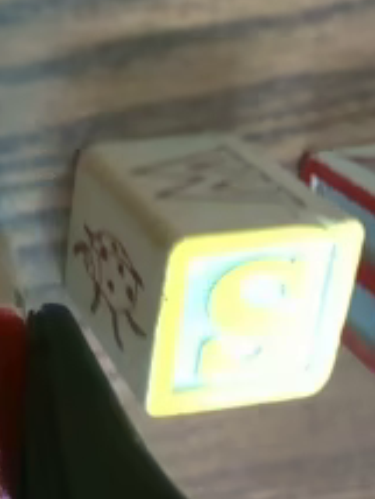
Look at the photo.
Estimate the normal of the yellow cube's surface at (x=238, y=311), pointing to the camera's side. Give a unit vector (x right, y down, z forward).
(0.46, 0.47, -0.75)
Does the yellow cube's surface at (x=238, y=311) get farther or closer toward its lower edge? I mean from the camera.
Farther
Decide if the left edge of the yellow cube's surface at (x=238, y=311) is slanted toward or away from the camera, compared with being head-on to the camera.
Toward
